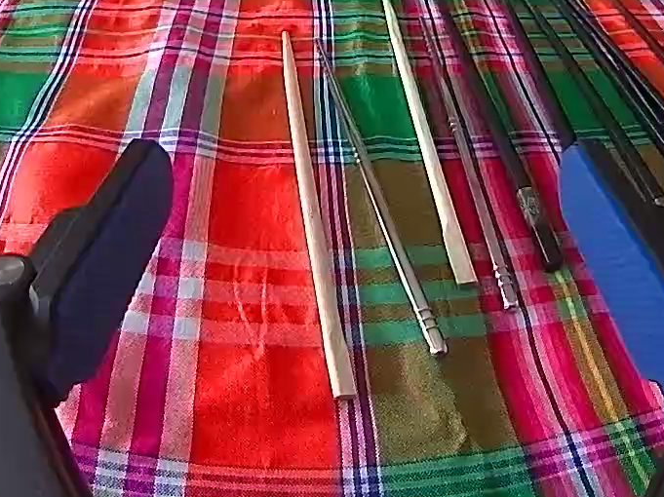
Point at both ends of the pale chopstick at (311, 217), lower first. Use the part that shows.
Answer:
(345, 398) and (284, 31)
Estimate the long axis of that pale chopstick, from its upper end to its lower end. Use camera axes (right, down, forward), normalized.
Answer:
x=0.15, y=0.81, z=-0.57
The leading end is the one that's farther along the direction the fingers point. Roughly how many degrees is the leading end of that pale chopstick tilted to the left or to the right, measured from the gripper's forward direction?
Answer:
To the left by 11°.
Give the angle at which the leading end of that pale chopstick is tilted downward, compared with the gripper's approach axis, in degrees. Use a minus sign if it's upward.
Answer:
-14
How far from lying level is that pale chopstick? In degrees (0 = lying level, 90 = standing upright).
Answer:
1°.
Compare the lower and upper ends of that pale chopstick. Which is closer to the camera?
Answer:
The lower end.
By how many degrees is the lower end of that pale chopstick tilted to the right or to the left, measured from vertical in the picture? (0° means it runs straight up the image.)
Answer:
To the right by 9°.
